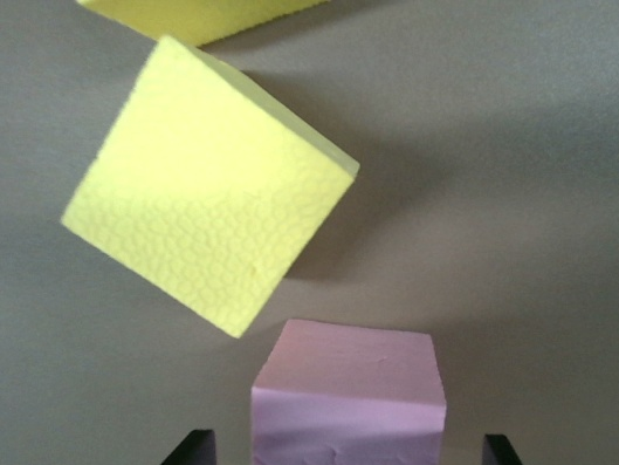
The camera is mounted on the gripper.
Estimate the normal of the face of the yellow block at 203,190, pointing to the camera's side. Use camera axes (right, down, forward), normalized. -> (-0.15, 0.19, -0.97)
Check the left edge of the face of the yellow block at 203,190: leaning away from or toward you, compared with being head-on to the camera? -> Away from me.
